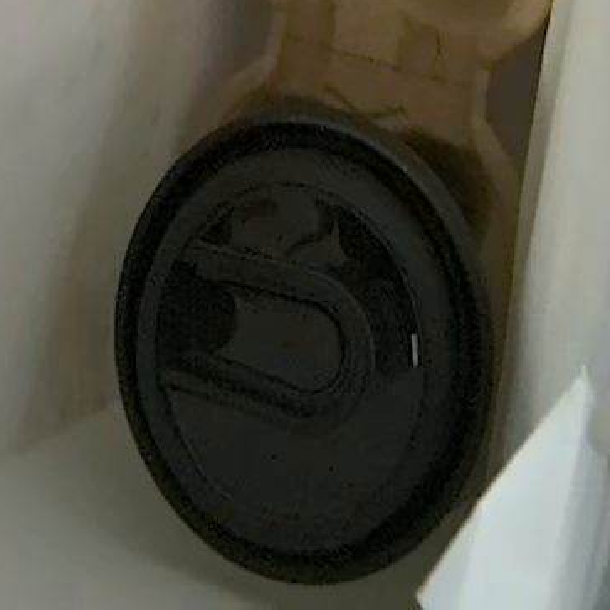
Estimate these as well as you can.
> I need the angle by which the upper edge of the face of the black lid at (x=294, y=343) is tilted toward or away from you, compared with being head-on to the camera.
toward by 9 degrees
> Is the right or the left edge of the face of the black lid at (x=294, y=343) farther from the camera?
left
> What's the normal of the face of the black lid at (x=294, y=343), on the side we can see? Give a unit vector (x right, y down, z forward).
(-0.14, 0.14, -0.98)
